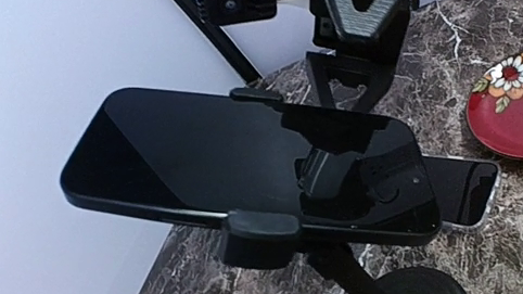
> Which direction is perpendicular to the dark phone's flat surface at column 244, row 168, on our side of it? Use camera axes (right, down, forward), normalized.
[0.11, -0.73, -0.68]
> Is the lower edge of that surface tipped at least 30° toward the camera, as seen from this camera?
Yes
